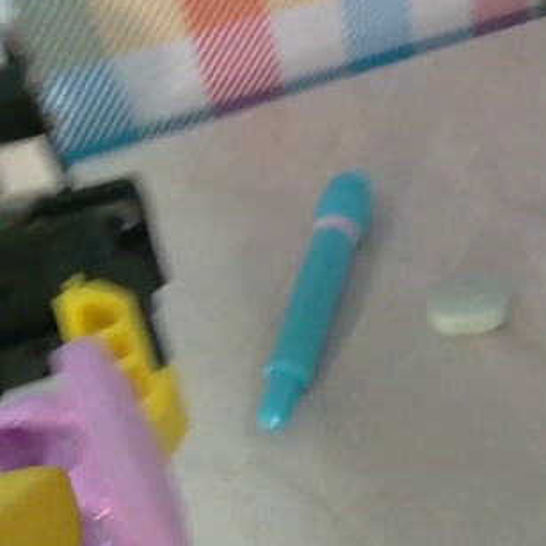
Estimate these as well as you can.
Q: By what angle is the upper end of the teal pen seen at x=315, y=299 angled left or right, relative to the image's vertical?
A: 18° right.
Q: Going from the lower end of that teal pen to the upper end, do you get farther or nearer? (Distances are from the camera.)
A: Farther.
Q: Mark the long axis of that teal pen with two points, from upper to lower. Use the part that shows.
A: x=357, y=173 and x=272, y=430
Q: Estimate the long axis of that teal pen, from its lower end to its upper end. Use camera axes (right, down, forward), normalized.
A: (0.29, -0.75, 0.59)
